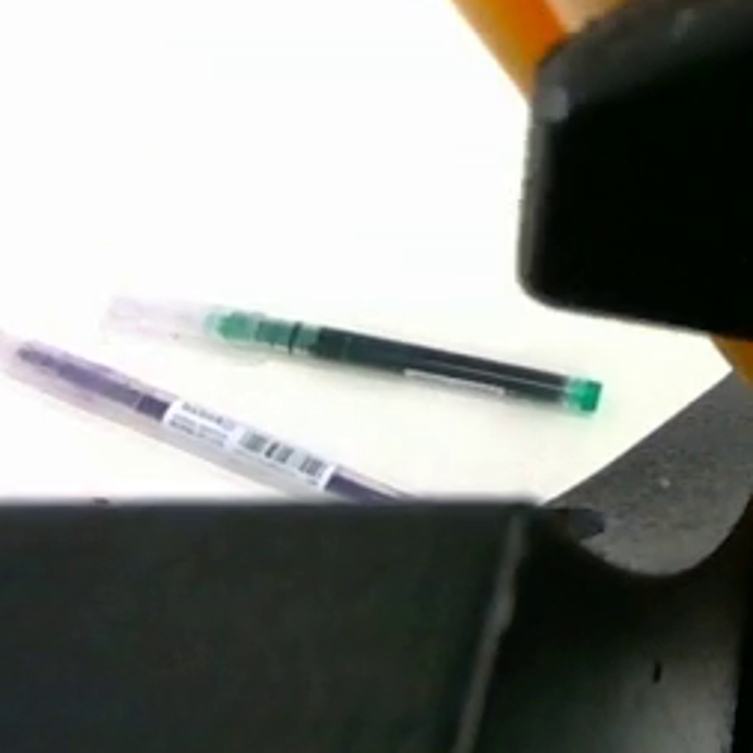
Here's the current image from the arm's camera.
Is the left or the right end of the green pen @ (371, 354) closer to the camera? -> the right end
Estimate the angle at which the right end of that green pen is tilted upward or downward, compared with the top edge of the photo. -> downward by 11°
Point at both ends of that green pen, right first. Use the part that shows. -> (600, 396) and (110, 305)
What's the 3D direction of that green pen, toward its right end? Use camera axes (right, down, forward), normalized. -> x=0.96, y=0.22, z=-0.18
